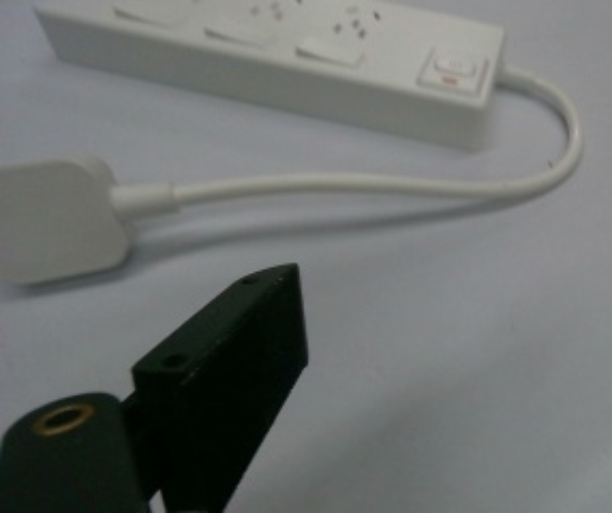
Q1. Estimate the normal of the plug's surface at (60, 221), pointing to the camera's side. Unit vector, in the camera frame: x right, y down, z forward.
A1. [0.14, 0.43, -0.89]

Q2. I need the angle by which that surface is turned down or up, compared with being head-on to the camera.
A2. Down by 22°

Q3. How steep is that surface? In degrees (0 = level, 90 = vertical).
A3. 67°

